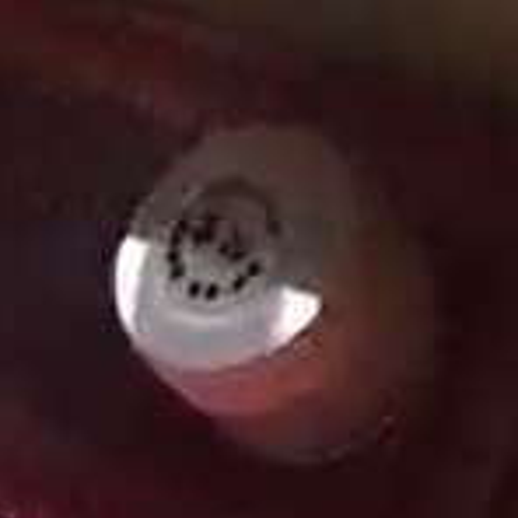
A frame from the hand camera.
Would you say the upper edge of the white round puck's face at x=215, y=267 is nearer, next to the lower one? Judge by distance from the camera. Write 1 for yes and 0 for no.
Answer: 0
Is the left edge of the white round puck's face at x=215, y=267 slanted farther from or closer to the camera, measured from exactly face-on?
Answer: Farther.
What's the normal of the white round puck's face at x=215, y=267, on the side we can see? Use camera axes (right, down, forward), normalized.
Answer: [-0.49, -0.49, -0.72]
